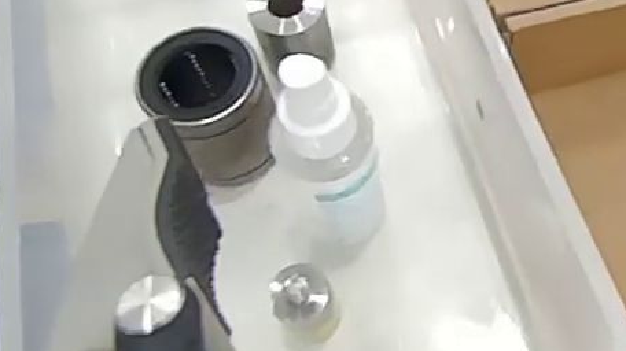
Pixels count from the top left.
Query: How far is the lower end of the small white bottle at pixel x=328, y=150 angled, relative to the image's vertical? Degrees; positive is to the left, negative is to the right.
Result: -20
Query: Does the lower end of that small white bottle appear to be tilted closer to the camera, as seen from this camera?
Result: No
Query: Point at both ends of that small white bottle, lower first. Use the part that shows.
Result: x=364, y=245 and x=293, y=55
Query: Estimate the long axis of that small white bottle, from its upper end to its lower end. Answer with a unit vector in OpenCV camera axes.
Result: [0.22, 0.50, 0.84]
